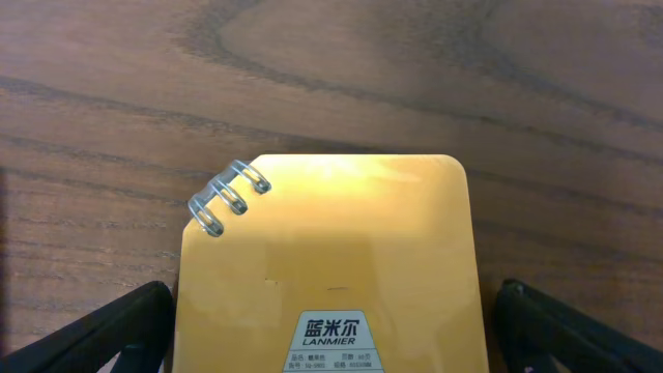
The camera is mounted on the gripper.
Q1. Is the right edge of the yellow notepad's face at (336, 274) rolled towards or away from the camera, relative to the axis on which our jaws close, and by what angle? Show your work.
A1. Normal (right, down, forward): (0.00, -0.26, -0.97)
Line between the fingertips: (1.00, 0.01, 0.00)
Result: 1° towards

